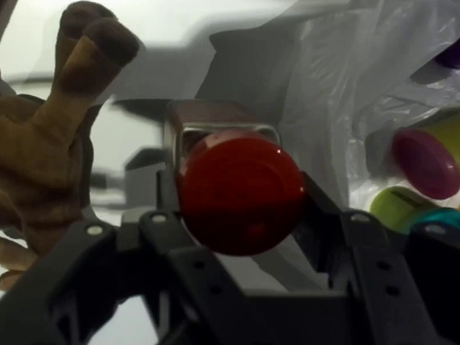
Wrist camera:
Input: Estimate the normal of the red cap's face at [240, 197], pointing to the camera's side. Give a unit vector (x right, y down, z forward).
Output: (0.18, 0.18, -0.97)
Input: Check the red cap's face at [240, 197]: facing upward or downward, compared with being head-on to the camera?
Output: Down.
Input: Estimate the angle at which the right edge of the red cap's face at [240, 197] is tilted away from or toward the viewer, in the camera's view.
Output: 12 degrees away.
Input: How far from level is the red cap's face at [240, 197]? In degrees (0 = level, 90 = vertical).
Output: 12 degrees.
